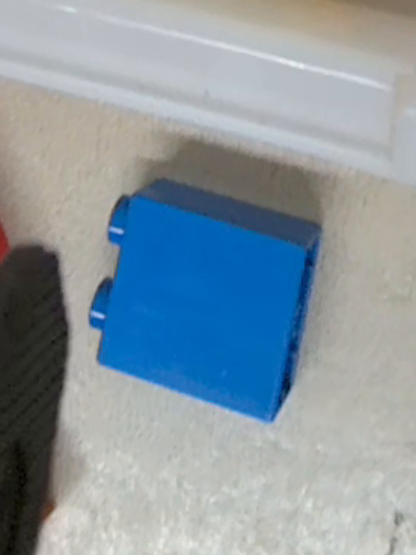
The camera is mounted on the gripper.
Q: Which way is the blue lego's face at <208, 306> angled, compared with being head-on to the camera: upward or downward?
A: down
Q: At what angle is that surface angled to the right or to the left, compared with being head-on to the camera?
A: left by 18 degrees
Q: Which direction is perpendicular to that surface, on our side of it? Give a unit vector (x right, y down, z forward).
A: [-0.30, 0.25, -0.92]
